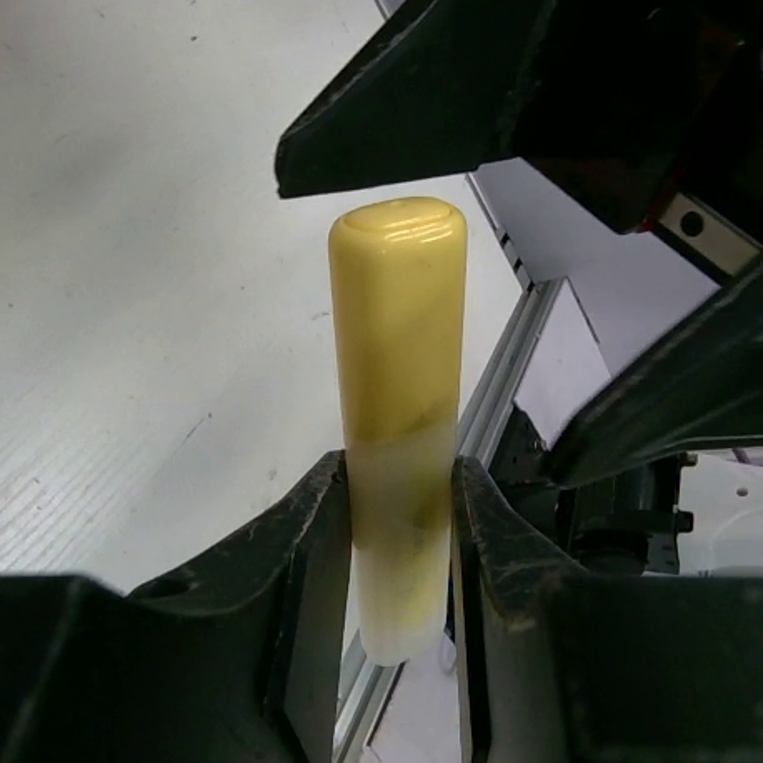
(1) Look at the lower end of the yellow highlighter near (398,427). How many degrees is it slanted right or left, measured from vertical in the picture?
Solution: Right by 1°.
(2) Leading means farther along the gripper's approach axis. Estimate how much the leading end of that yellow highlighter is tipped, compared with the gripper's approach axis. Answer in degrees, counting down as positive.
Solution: -74
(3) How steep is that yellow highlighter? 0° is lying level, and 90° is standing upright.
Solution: 27°.
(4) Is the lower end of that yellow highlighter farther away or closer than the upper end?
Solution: Farther away.
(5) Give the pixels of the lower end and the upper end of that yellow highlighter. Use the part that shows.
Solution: (403,663) and (394,198)
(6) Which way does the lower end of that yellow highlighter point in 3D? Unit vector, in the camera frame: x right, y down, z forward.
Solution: (0.03, 0.84, 0.55)
